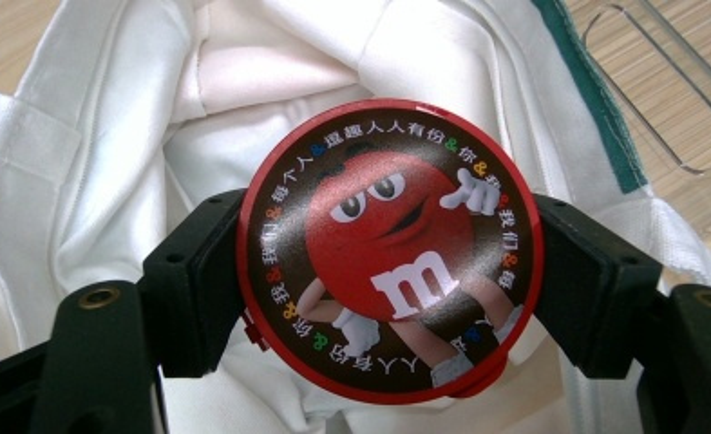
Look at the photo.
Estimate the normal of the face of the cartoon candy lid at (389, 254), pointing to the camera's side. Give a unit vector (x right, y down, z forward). [-0.01, -0.11, -0.99]
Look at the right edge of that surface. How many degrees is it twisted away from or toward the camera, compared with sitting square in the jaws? 0 degrees
